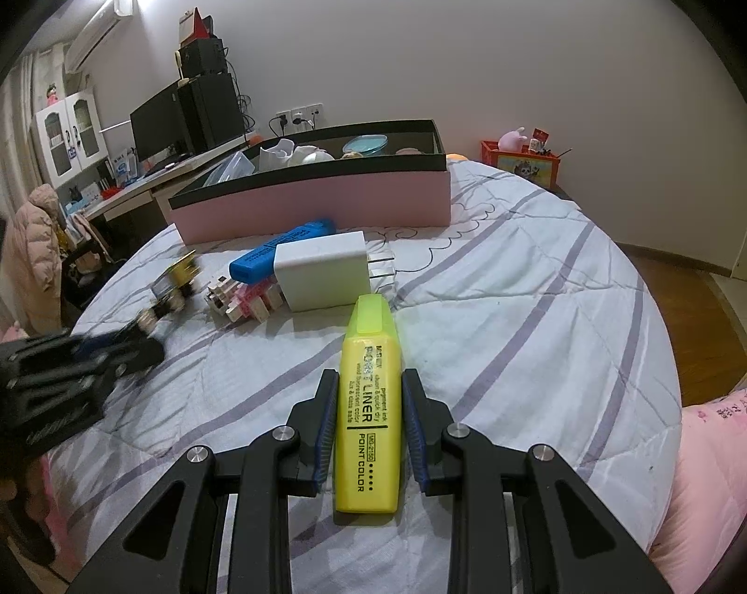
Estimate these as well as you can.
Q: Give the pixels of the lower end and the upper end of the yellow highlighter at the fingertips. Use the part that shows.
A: (364, 520) and (375, 293)
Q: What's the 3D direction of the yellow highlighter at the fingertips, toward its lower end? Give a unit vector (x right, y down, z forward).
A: (-0.03, 0.72, -0.70)
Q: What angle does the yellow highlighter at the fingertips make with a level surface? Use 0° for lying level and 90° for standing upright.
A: 4 degrees
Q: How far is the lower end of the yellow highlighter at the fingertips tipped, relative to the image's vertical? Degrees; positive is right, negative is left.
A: -3
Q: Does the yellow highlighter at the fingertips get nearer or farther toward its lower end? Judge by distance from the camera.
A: nearer
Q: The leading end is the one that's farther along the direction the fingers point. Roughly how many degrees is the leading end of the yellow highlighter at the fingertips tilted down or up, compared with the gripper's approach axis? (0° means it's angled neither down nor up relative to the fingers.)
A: 33 degrees up
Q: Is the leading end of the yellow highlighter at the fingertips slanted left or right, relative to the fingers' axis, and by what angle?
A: 3 degrees right
